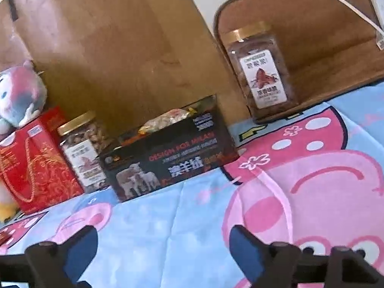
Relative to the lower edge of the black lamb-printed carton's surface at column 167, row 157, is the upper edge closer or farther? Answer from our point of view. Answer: Closer.
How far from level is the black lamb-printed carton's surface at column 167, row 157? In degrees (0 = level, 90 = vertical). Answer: 85 degrees.
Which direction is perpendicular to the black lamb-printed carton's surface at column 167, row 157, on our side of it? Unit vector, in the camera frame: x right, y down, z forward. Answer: x=-0.07, y=0.30, z=-0.95
